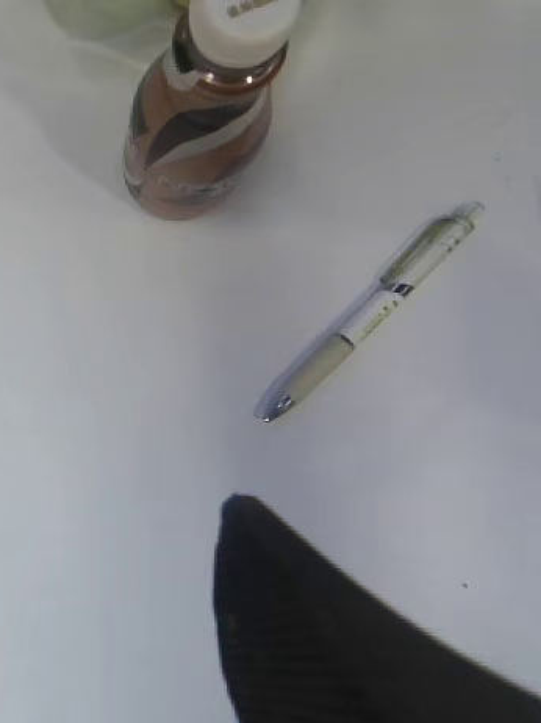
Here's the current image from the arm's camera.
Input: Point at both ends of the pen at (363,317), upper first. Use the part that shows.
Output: (476,201) and (262,421)
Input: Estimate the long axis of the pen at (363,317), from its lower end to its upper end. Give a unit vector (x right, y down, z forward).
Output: x=0.66, y=-0.72, z=0.22
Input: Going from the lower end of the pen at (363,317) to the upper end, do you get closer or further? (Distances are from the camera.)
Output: further
